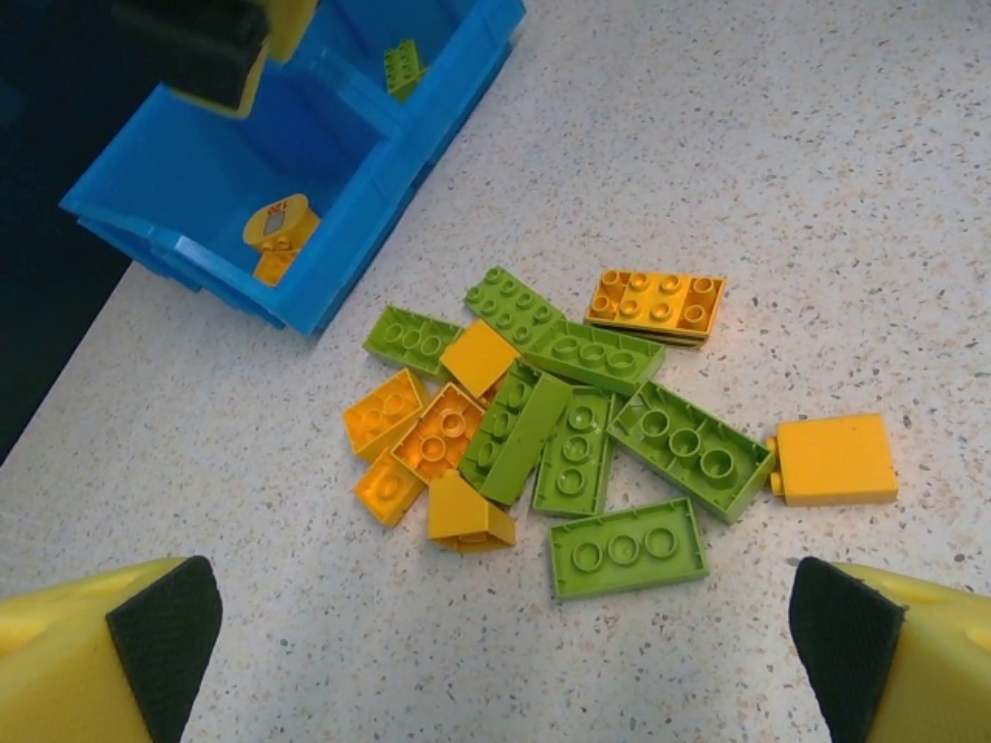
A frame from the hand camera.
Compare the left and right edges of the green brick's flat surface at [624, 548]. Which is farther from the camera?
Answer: Left
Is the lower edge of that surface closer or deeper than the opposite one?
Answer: Closer
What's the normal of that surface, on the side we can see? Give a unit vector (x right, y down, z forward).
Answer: (-0.42, -0.45, -0.79)
